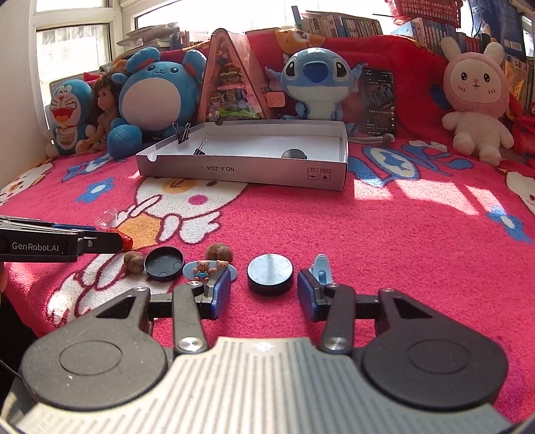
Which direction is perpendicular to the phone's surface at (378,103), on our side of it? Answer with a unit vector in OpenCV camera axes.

x=-0.22, y=0.19, z=-0.96

